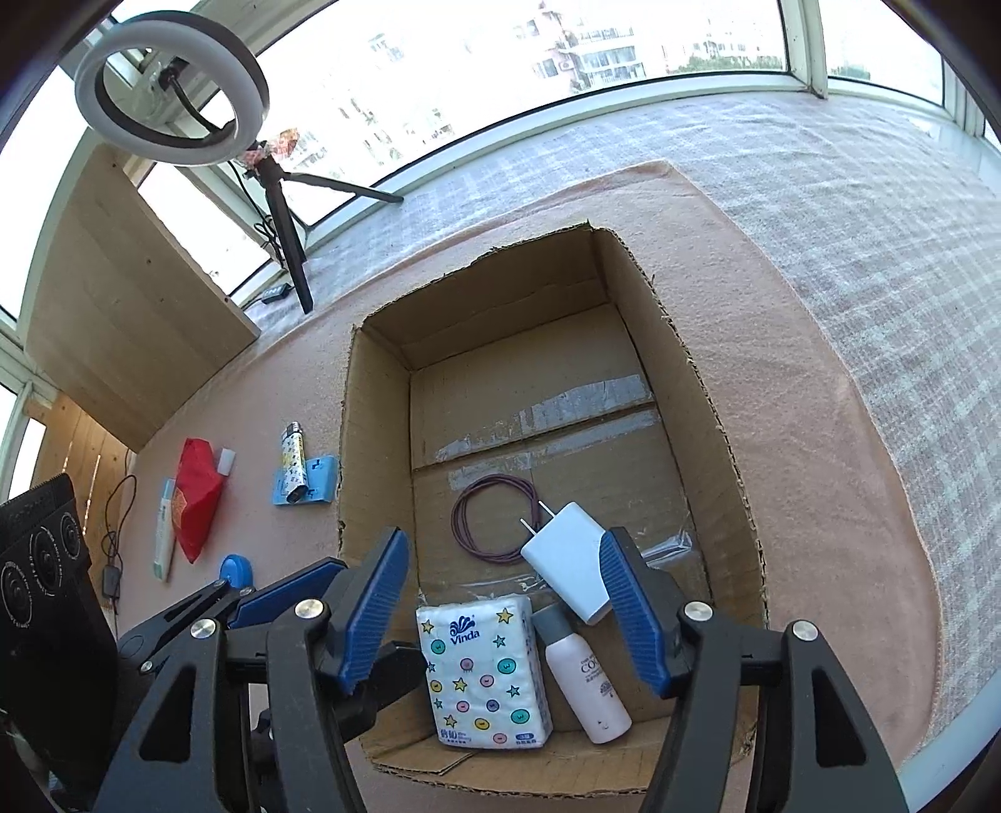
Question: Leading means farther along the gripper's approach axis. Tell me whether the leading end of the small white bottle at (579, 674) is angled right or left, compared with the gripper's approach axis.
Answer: Left.

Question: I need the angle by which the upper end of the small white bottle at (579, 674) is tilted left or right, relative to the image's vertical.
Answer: 29 deg left.

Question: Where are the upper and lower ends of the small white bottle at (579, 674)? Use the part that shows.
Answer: (543, 608) and (615, 739)

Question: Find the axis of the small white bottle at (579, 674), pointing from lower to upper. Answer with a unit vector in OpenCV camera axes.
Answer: (-0.42, -0.70, 0.58)

